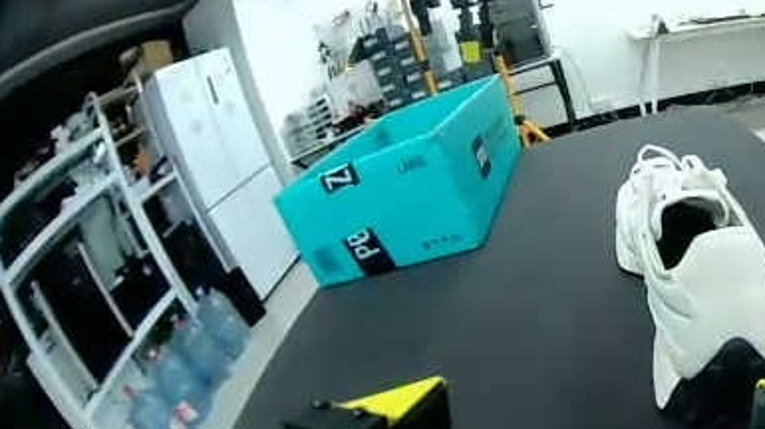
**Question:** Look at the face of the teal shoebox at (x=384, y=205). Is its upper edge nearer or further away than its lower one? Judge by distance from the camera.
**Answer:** Nearer

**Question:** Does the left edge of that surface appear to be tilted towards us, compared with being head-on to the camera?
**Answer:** No

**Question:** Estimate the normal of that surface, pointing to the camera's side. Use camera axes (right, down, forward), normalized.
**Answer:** x=-0.37, y=0.48, z=-0.80

